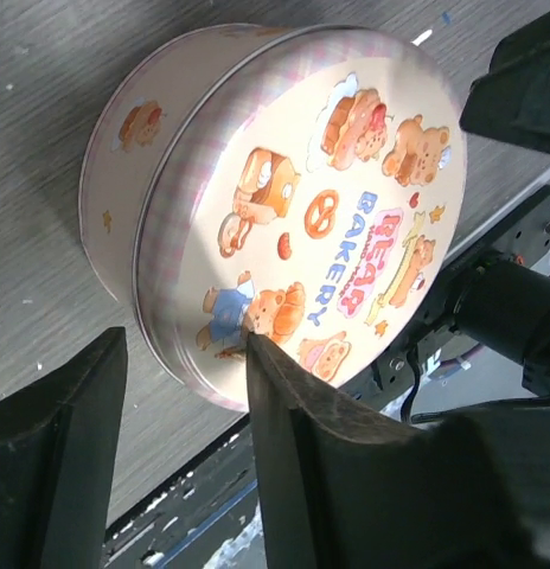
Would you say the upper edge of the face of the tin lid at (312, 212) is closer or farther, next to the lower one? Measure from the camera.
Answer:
Closer.
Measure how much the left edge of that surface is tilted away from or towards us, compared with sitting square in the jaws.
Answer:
29° towards.
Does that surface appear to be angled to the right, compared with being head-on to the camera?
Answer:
Yes.
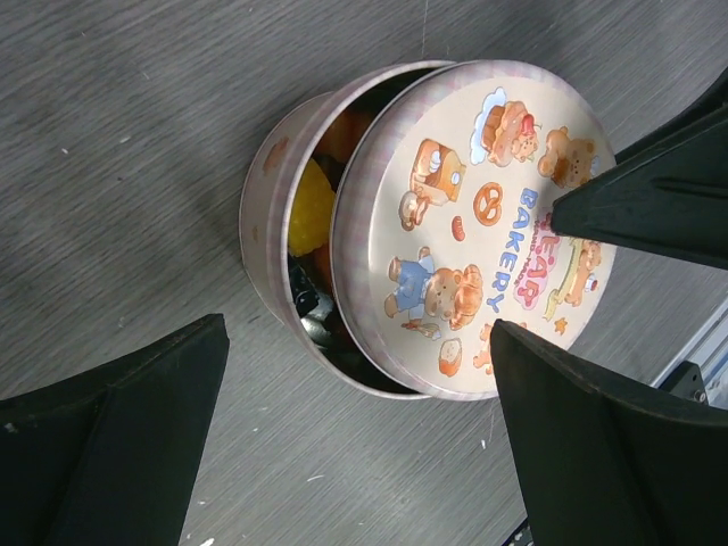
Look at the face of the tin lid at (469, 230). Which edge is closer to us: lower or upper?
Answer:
Upper.
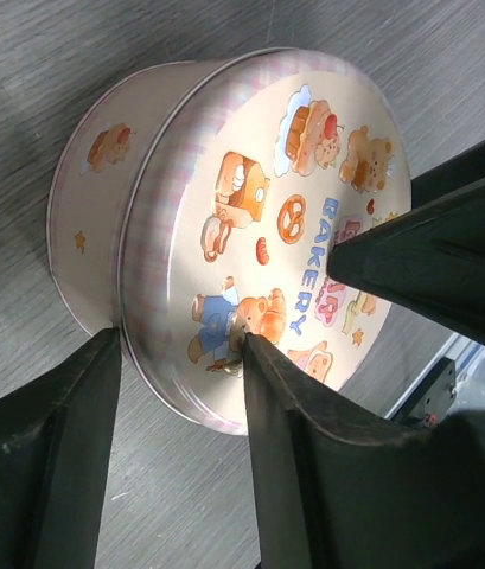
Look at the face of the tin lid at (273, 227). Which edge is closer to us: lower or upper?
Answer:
Upper.
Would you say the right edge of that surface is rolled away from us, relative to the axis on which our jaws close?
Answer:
Yes.
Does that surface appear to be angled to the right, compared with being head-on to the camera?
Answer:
Yes.
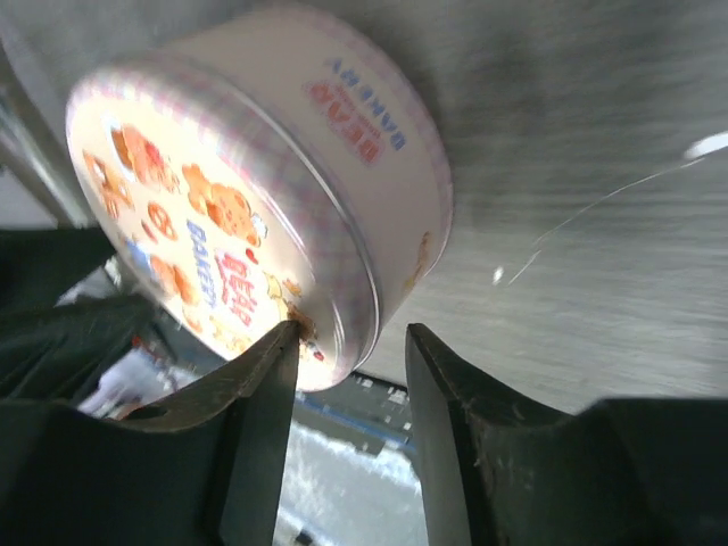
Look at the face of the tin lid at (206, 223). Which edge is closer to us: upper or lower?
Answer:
Upper.
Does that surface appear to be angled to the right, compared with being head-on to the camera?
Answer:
No.
